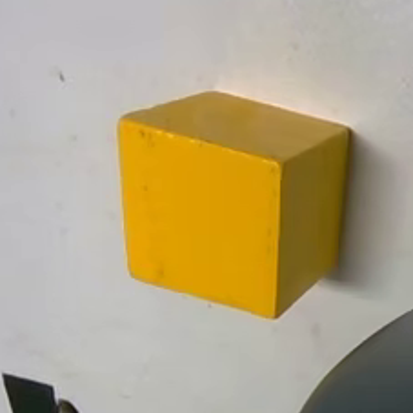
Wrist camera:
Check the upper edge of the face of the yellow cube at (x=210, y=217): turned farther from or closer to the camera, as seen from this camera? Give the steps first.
Normal (right, down, forward): x=-0.50, y=0.29, z=-0.82
Result: Closer to the camera

